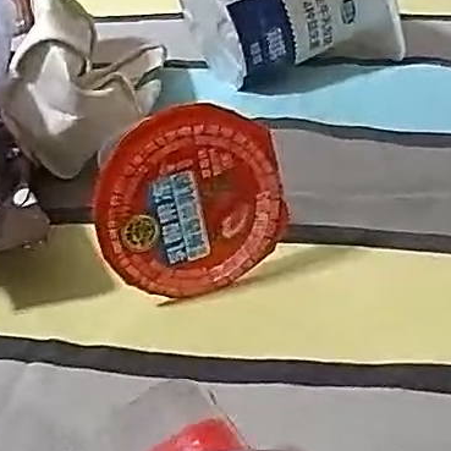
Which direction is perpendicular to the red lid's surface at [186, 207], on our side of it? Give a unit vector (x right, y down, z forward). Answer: [0.38, 0.33, -0.86]
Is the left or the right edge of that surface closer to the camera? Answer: The left edge.
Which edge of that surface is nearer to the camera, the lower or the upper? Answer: The upper edge.
